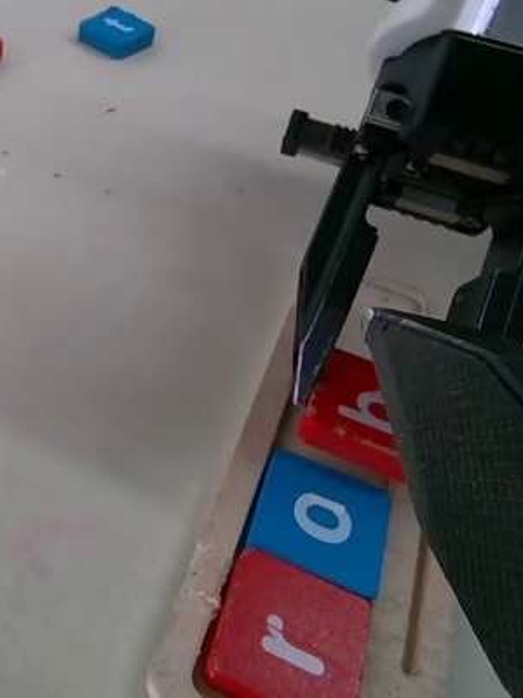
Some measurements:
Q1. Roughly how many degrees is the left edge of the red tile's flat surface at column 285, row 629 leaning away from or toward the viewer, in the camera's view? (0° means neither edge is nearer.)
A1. 19 degrees toward

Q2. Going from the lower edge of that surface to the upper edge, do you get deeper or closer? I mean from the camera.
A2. deeper

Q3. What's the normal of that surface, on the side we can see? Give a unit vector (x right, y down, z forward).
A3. x=0.27, y=-0.62, z=-0.73

